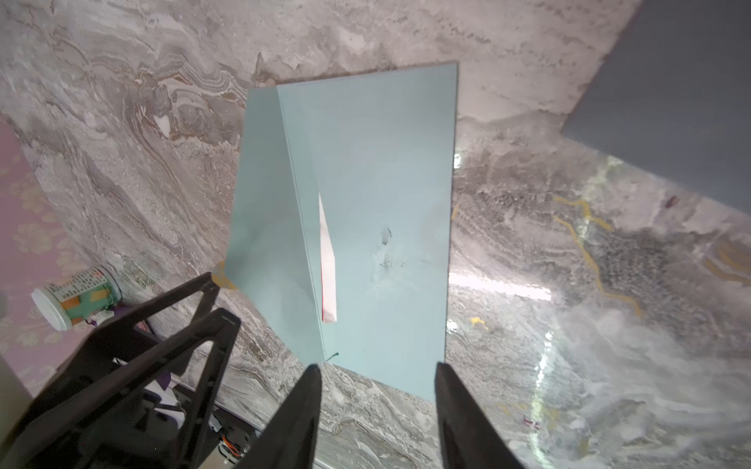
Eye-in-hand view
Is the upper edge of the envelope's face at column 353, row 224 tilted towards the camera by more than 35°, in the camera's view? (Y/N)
N

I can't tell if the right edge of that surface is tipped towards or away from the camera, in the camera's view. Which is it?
towards the camera

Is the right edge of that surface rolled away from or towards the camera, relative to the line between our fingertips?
towards the camera

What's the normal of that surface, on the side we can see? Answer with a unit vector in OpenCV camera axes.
[-0.41, 0.39, -0.82]

